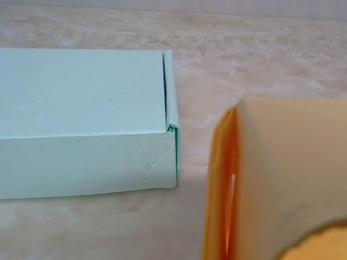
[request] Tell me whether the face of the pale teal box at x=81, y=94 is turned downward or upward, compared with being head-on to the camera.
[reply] up
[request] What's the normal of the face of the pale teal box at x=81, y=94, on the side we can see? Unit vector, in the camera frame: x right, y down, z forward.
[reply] (-0.02, -0.79, -0.61)
